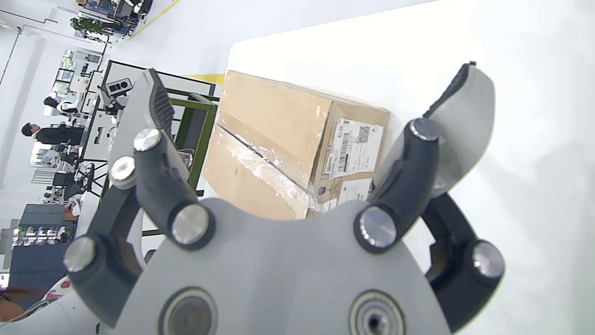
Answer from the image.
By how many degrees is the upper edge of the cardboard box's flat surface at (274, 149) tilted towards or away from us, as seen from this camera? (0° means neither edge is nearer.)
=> towards by 1 deg
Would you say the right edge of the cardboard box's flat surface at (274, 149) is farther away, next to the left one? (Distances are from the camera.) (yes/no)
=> no
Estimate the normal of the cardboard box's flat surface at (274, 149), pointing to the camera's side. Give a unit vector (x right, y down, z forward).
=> [-0.73, 0.06, -0.68]
